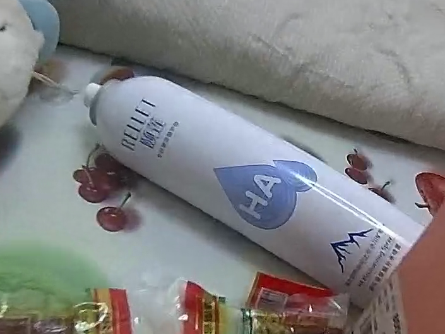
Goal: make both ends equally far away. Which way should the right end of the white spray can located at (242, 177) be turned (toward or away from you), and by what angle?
Turn it away from me by 14 degrees
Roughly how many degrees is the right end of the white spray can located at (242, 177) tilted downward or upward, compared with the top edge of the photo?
Downward by 31 degrees
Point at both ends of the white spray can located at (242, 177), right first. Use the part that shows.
(393, 275) and (86, 89)
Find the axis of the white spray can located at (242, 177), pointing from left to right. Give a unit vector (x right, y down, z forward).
(0.83, 0.50, -0.25)
